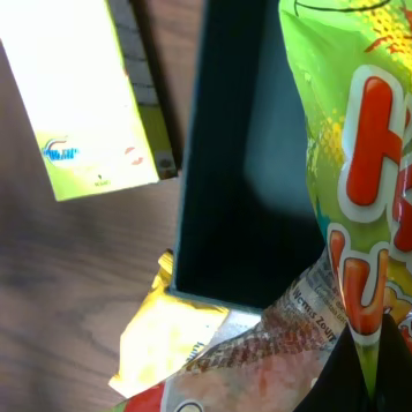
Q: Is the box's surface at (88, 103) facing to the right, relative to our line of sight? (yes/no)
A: no
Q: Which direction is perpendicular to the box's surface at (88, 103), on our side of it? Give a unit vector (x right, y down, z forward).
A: x=-0.47, y=0.25, z=-0.85
